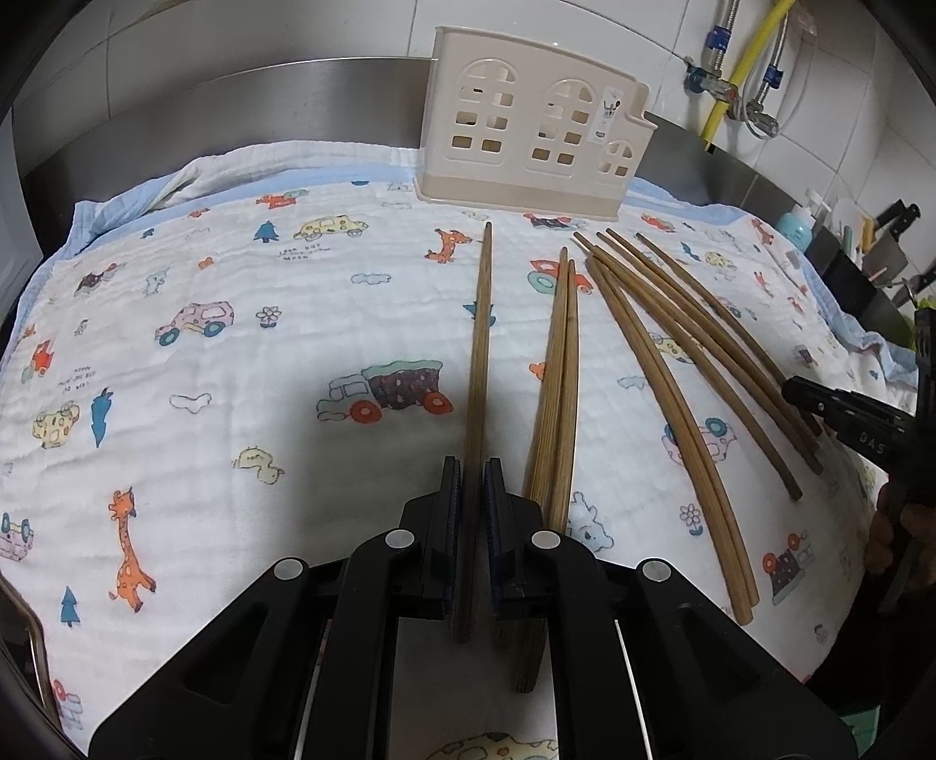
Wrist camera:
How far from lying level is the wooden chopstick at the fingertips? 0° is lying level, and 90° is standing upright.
1 deg

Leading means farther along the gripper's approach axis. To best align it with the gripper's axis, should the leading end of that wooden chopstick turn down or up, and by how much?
turn it 37 deg down

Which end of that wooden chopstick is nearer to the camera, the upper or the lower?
the lower end

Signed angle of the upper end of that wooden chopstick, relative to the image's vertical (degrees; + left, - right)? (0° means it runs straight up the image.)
-4

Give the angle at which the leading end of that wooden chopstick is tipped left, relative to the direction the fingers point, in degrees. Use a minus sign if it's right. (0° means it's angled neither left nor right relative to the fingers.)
-5

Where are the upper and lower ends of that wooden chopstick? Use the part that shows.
(488, 221) and (460, 642)

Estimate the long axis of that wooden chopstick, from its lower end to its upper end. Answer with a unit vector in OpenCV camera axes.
[0.07, -0.79, 0.61]

